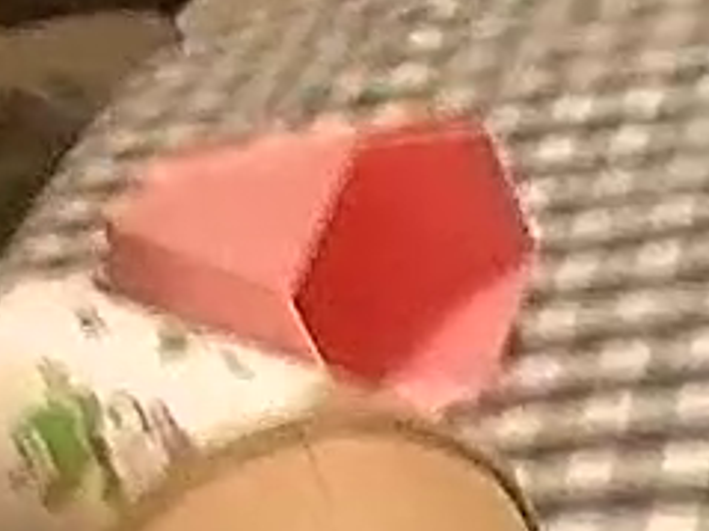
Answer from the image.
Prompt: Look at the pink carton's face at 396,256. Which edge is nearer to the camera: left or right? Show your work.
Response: Normal (right, down, forward): (0.64, 0.11, -0.76)
Result: left

